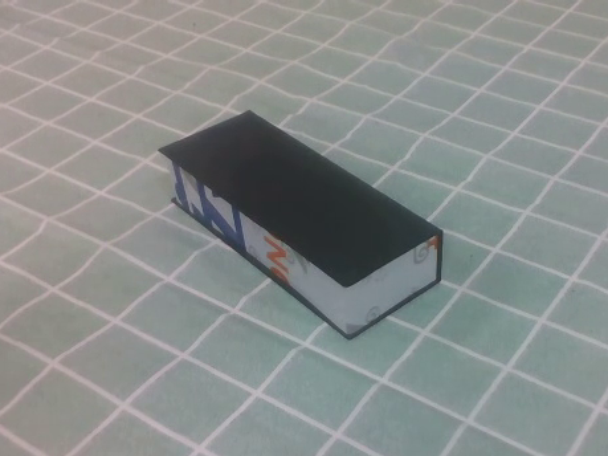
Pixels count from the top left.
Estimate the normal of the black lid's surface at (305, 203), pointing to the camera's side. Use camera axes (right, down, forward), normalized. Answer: (-0.08, -0.79, -0.61)
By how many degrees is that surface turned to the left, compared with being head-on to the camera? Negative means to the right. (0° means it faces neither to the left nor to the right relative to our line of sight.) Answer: 7
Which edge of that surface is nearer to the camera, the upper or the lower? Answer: lower
